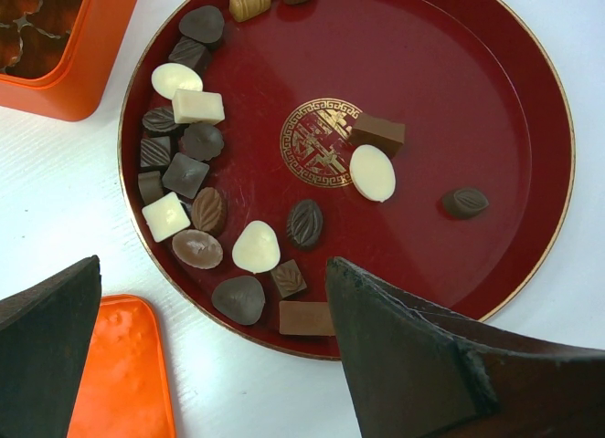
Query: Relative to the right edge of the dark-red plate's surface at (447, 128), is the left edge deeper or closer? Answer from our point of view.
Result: Closer.
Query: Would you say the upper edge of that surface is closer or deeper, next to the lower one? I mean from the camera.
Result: Deeper.
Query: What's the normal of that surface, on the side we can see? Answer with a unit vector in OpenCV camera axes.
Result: [0.12, -0.20, -0.97]
